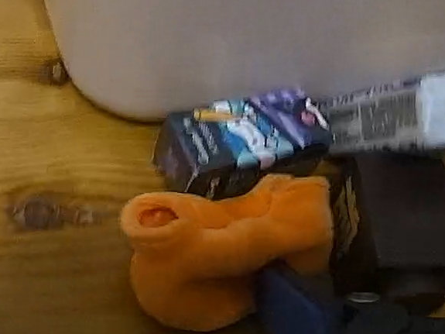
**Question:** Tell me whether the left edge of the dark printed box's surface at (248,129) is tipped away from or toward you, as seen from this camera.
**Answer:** Toward me

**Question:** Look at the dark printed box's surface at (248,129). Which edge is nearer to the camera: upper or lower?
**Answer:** The lower edge

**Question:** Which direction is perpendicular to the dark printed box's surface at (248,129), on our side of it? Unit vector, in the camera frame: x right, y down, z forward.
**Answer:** [0.20, -0.58, -0.79]

